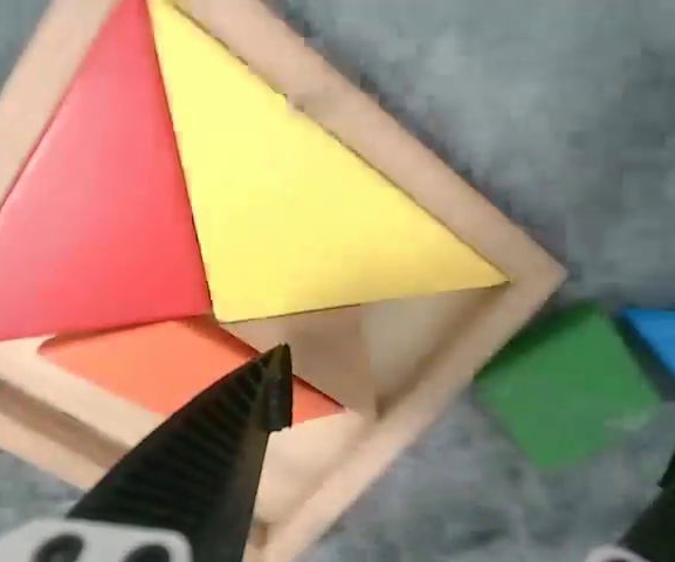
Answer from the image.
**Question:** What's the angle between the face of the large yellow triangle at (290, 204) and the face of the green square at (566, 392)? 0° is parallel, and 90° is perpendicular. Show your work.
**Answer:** Normal (right, down, forward): (0.09, 0.36, -0.93)
Other normal: (0.04, 0.34, -0.94)
Result: 3°

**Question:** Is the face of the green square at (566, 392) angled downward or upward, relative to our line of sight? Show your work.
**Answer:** Normal (right, down, forward): (0.04, 0.34, -0.94)
Result: down

